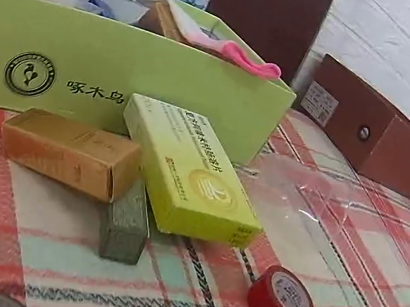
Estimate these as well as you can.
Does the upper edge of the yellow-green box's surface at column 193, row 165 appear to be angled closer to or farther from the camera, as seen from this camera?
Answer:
farther
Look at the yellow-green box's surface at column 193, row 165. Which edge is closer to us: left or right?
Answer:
left
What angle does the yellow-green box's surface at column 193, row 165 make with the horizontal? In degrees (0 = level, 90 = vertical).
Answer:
2 degrees
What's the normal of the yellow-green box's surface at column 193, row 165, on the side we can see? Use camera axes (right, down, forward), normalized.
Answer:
(0.50, -0.75, -0.43)
